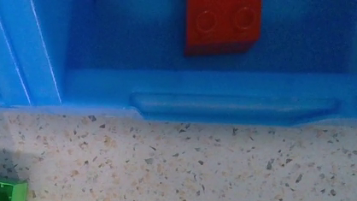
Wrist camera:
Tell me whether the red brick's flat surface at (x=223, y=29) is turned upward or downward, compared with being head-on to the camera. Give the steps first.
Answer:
Normal (right, down, forward): x=0.10, y=-0.12, z=-0.99
Result: upward
